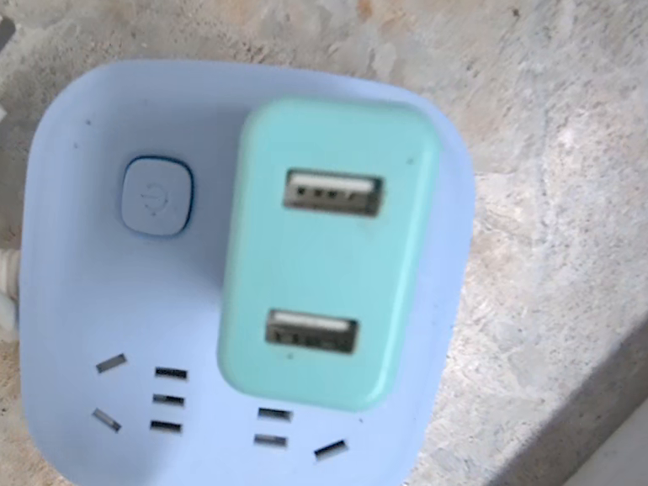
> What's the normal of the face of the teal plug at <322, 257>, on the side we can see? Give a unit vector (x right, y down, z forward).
[0.10, 0.17, -0.98]
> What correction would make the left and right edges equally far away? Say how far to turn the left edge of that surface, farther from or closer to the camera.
Turn it 6 degrees farther from the camera.
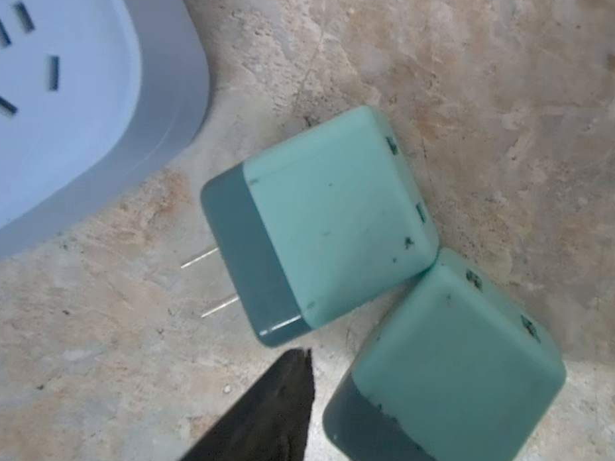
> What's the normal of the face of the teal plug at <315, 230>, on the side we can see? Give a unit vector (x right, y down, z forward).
[-0.28, 0.17, -0.94]
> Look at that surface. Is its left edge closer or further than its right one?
Further.
